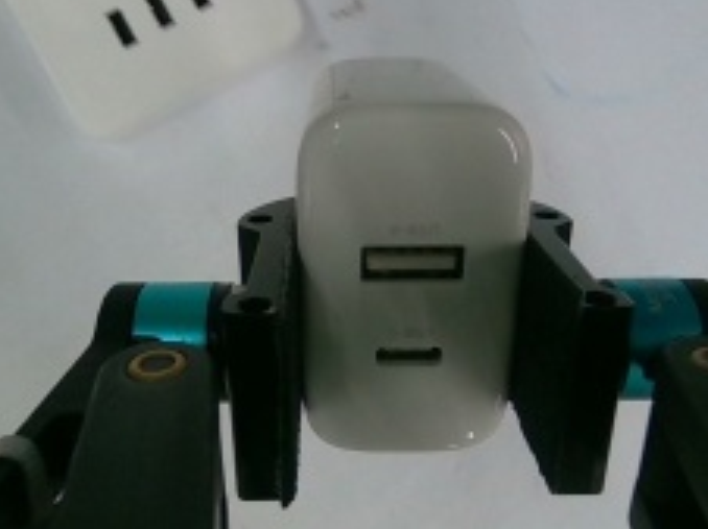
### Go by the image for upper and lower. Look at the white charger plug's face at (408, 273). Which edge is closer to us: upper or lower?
upper

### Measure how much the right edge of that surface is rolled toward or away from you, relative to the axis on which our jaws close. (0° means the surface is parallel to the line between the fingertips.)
0°

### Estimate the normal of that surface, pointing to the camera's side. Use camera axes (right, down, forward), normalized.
(0.03, 0.31, -0.95)

